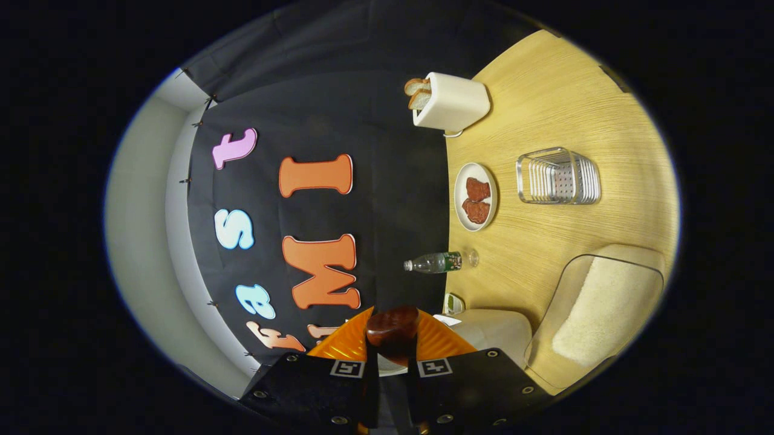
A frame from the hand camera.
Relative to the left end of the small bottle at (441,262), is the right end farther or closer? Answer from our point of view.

Farther

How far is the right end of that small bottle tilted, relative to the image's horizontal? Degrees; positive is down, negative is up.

-7

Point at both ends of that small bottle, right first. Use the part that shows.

(478,257) and (403,266)

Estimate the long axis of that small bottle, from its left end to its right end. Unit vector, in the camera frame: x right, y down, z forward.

x=1.00, y=-0.06, z=0.07

